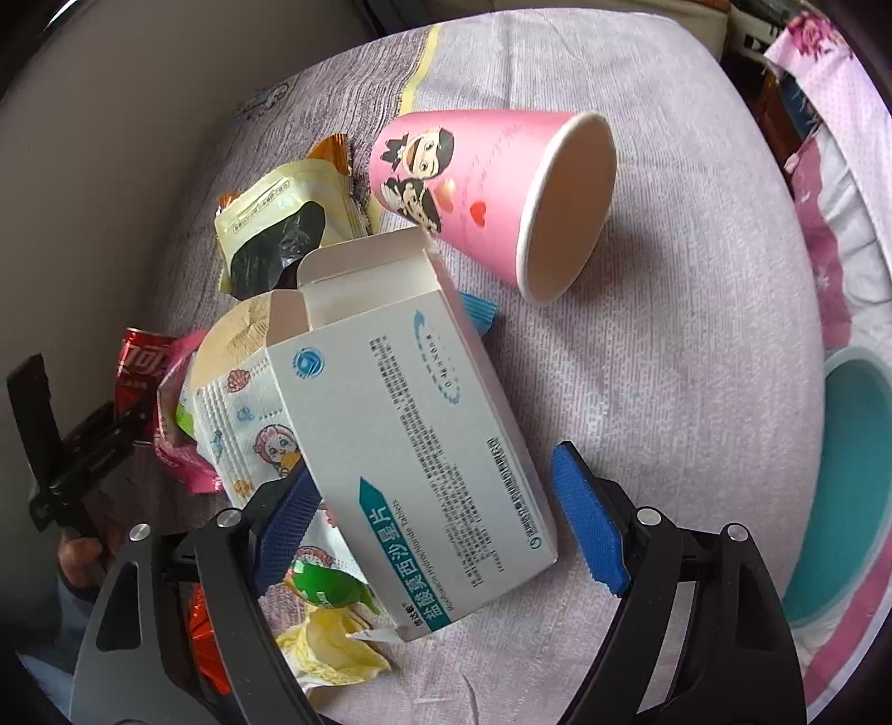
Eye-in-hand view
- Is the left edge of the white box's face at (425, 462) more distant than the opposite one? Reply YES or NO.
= NO
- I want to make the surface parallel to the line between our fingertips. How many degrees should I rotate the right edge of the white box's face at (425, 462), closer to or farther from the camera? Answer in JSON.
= {"turn": "closer", "degrees": 13}
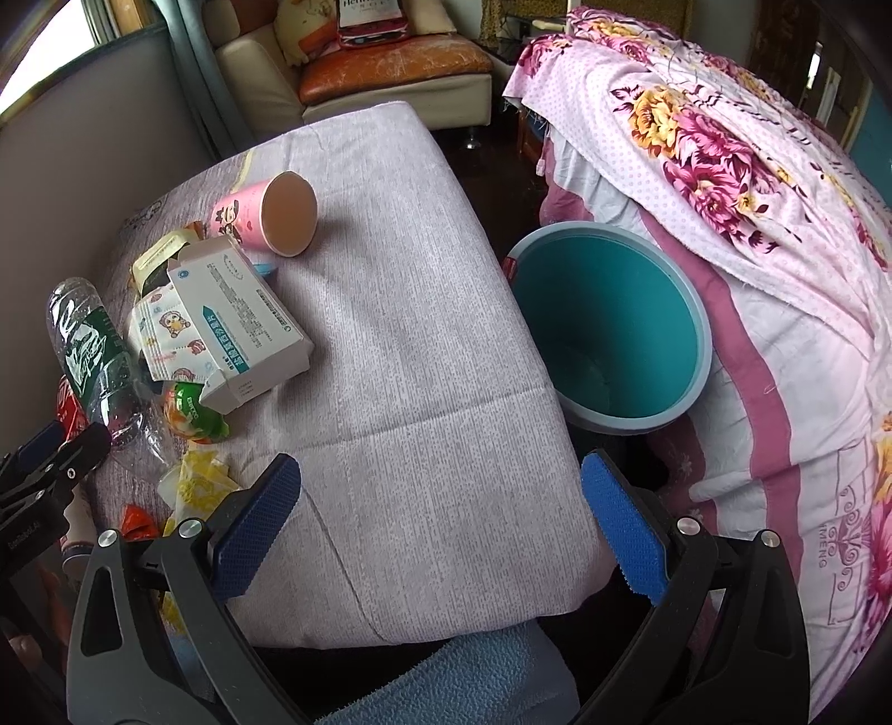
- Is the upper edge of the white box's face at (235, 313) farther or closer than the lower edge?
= Farther
